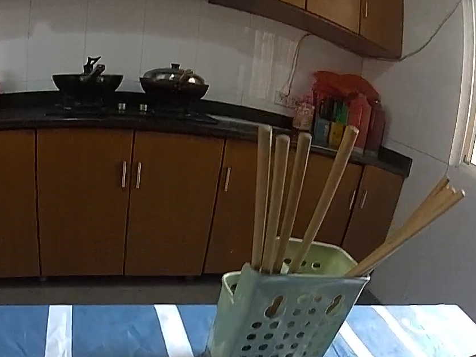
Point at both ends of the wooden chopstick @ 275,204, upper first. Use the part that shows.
282,134 and 264,273
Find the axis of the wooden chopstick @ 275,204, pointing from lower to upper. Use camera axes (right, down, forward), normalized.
x=0.01, y=-0.74, z=-0.67
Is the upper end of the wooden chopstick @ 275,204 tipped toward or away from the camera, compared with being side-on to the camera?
Toward the camera.
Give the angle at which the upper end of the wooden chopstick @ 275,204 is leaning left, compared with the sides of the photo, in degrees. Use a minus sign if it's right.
-7
